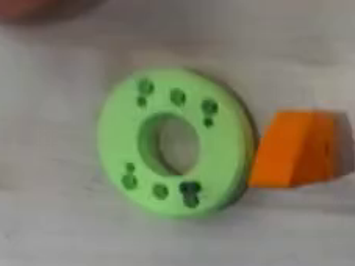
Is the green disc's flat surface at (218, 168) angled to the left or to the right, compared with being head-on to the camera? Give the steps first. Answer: Normal (right, down, forward): x=-0.47, y=-0.01, z=-0.88
Result: Left
